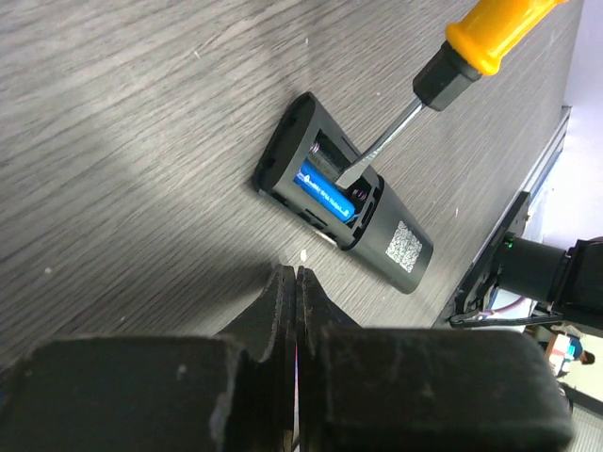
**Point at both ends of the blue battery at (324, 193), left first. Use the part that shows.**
(297, 169) and (352, 216)

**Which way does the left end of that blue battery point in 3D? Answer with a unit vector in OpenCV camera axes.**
x=-0.56, y=-0.37, z=-0.75

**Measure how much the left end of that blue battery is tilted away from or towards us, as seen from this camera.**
49 degrees towards

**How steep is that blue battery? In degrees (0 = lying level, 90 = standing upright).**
1 degree

